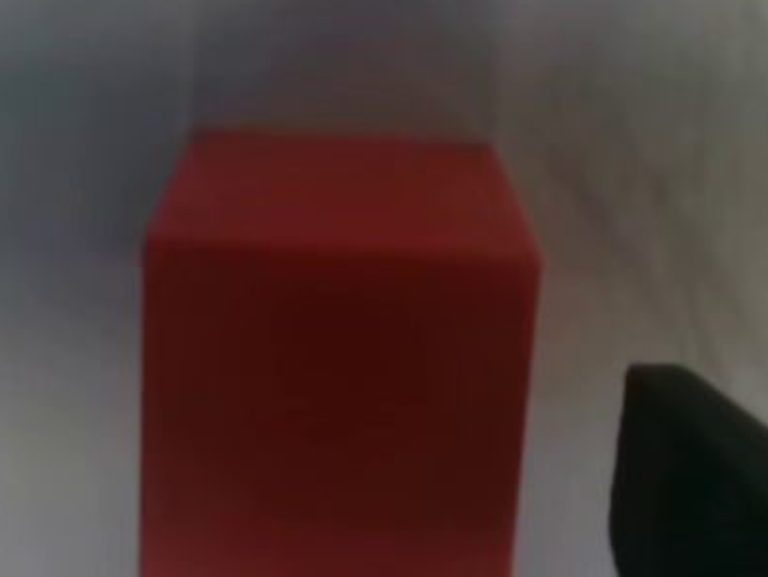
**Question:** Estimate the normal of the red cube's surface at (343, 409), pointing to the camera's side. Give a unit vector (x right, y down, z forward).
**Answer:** x=0.01, y=0.37, z=-0.93

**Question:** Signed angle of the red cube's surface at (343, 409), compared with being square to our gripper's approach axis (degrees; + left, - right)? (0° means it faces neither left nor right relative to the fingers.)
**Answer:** 4

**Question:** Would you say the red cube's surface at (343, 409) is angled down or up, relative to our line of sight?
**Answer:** Down.

